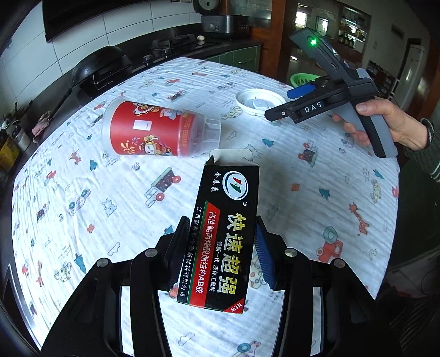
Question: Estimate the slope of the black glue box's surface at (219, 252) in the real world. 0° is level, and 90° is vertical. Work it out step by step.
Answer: Normal (right, down, forward): x=-0.02, y=-0.58, z=-0.82
Up: x=-0.02, y=-0.55, z=-0.83
Result: 2°

